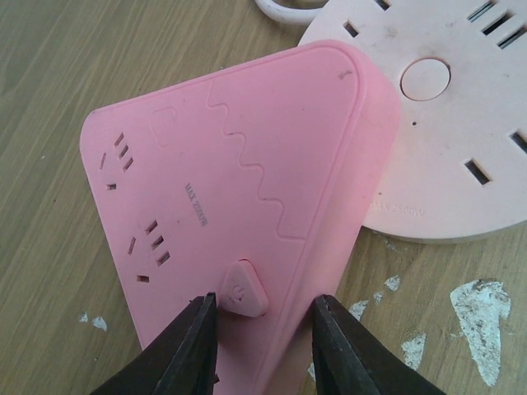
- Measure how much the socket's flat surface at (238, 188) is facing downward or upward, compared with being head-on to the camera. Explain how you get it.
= Normal (right, down, forward): x=-0.56, y=-0.08, z=-0.82
Result: Up by 8°.
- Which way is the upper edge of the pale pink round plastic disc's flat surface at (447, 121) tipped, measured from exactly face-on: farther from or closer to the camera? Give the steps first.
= Normal (right, down, forward): x=-0.43, y=-0.20, z=-0.88
Result: Farther.
